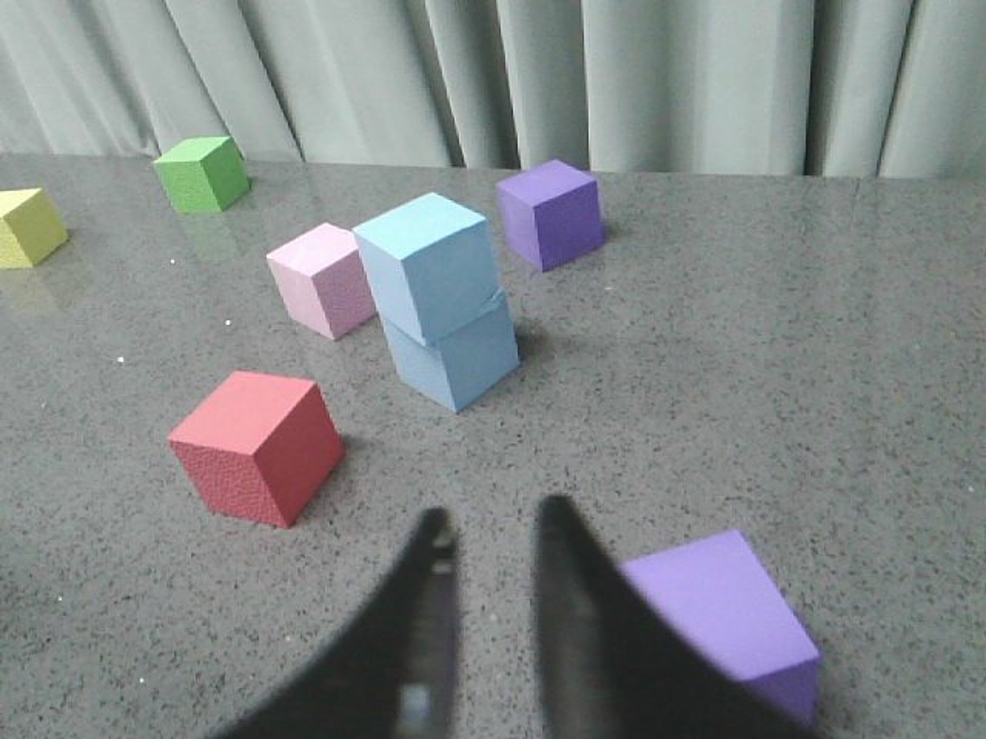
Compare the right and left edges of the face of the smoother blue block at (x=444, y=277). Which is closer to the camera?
the left edge
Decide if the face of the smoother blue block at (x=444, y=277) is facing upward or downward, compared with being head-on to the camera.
downward
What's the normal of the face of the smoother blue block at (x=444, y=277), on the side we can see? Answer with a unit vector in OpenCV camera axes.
[0.60, 0.41, -0.68]
